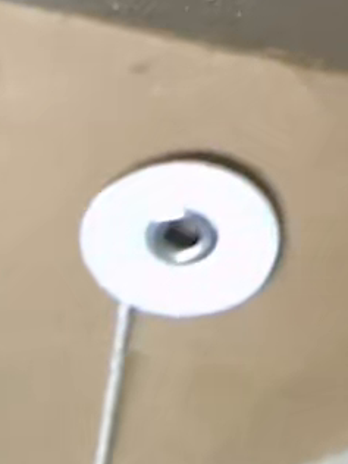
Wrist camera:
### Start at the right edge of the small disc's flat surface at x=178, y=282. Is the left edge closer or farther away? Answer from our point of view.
farther away

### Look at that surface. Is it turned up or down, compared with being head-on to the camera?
down

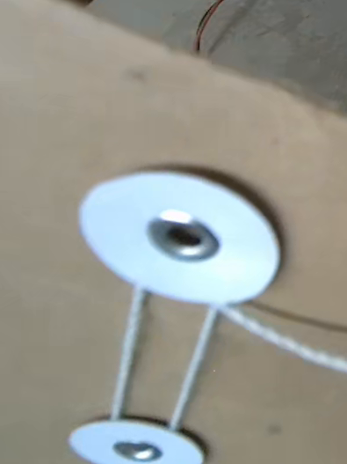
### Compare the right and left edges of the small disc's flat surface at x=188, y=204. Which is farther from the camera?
the left edge

